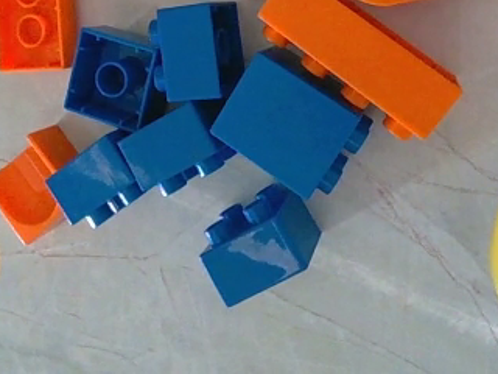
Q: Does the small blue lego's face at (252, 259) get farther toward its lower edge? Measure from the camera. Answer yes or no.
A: yes
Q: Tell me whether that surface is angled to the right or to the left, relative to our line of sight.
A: to the left
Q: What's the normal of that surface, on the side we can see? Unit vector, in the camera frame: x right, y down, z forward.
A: x=-0.25, y=0.29, z=-0.92
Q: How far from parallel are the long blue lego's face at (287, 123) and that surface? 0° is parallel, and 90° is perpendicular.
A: 1 deg
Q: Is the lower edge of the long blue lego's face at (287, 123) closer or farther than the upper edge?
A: farther
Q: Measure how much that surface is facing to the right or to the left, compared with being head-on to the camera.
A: to the left by 12 deg
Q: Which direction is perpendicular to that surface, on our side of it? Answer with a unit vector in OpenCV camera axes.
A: x=-0.26, y=0.30, z=-0.92
